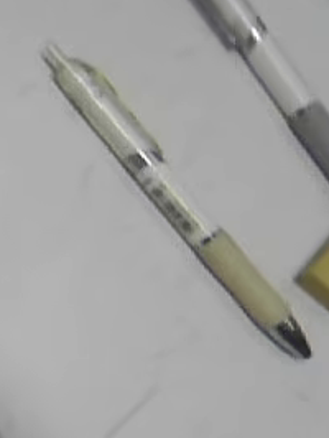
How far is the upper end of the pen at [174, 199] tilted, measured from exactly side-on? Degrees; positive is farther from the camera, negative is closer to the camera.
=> 4
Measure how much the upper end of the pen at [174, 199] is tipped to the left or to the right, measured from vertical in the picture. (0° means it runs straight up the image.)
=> left by 39 degrees
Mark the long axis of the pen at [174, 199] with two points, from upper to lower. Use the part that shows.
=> [50, 44] and [305, 359]
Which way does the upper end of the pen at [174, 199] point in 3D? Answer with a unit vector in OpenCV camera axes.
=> x=-0.61, y=-0.79, z=0.05
